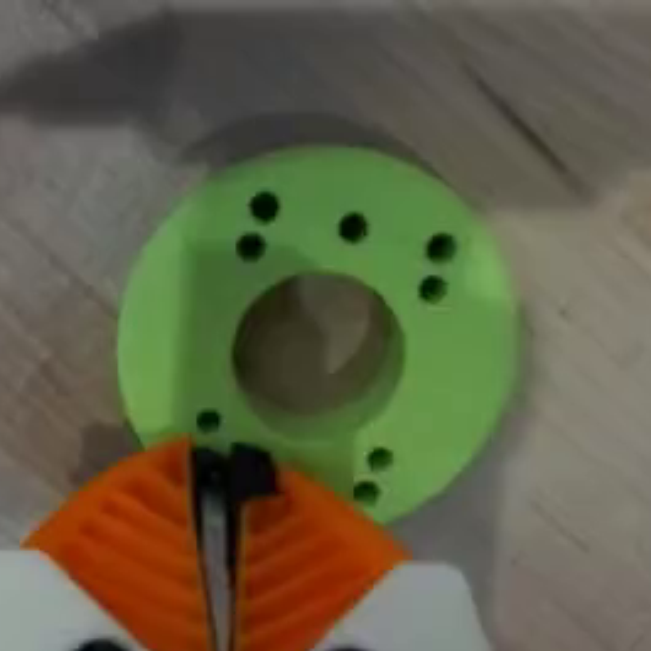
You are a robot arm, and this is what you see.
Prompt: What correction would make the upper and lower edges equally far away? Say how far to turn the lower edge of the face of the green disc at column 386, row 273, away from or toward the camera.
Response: turn it toward the camera by 9 degrees

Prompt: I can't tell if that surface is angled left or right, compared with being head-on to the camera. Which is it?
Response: right

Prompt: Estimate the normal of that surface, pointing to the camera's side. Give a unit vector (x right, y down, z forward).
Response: (0.11, 0.20, -0.97)

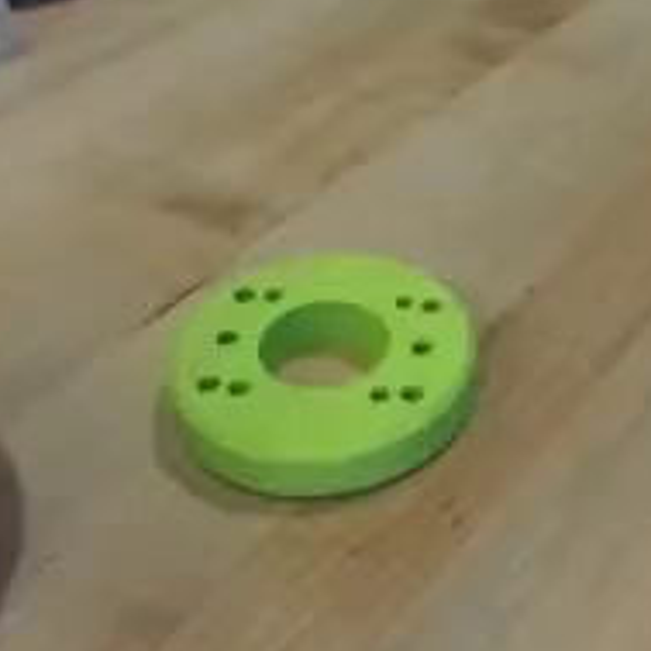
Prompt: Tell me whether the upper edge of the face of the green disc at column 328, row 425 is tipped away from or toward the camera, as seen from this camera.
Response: away from the camera

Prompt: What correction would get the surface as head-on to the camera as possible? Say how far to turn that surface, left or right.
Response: turn it right by 8 degrees

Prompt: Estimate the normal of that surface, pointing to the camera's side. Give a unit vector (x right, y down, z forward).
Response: (-0.10, -0.72, -0.68)

